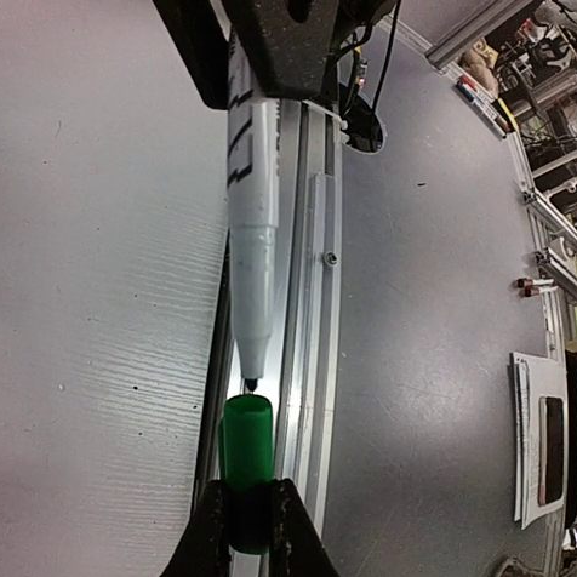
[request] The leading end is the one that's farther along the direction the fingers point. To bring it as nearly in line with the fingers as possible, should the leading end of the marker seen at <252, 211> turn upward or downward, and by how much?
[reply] Turn it down by 74 degrees
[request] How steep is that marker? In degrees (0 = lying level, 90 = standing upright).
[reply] 24 degrees
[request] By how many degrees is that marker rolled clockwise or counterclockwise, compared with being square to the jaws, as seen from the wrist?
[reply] CCW by 1 degree
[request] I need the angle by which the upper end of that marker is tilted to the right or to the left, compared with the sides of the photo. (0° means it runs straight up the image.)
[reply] Left by 1 degree
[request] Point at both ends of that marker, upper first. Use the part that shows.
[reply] <248, 32> and <256, 390>
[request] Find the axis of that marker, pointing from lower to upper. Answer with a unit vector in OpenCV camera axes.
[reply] x=-0.01, y=-0.99, z=-0.17
